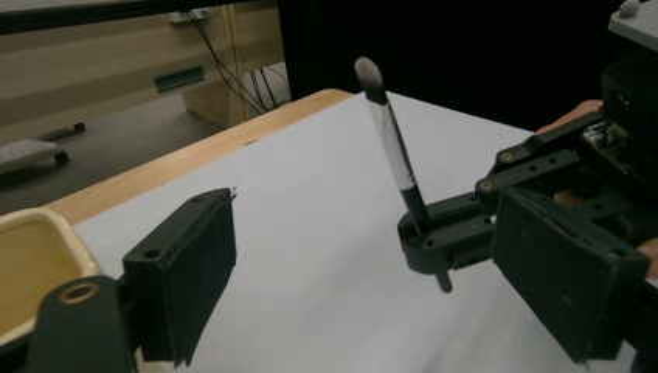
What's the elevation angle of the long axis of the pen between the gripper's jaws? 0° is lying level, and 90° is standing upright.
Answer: 66°
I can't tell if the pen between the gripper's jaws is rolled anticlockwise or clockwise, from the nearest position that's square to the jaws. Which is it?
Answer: anticlockwise
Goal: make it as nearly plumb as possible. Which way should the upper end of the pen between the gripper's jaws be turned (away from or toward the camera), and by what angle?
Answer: turn it away from the camera by 16°
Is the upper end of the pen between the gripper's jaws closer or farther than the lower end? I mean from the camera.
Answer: closer
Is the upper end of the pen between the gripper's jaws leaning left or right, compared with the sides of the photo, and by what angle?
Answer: left by 19°
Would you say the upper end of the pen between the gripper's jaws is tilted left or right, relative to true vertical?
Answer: left
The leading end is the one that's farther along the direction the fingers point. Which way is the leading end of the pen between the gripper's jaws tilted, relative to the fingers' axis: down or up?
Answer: down
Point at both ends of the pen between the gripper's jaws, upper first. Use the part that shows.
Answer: (363, 56) and (425, 234)
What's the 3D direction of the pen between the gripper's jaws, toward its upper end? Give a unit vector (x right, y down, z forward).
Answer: x=-0.38, y=-0.64, z=-0.67
